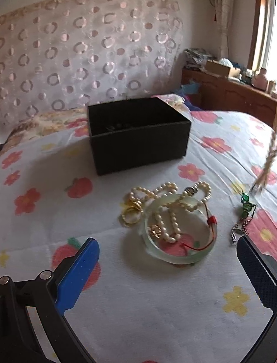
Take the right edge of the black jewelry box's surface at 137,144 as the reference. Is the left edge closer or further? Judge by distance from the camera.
Closer.
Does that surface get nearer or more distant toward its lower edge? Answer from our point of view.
More distant.
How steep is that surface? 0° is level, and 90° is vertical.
89 degrees.
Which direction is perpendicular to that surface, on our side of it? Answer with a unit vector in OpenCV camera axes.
(0.29, 0.65, -0.70)
